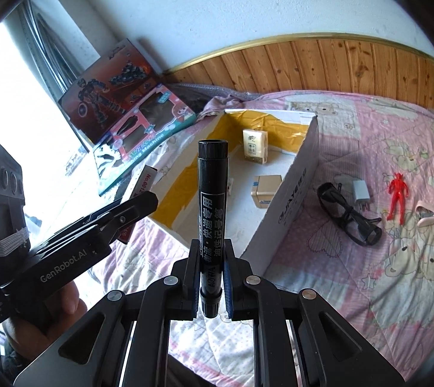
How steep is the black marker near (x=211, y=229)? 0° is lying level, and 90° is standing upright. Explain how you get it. Ends: lower (x=210, y=318); upper (x=212, y=139)
Axis, upper to lower (right, down, forward): x=-0.02, y=0.93, z=0.35
Up: x=-0.38, y=-0.59, z=-0.71
Result: 53°
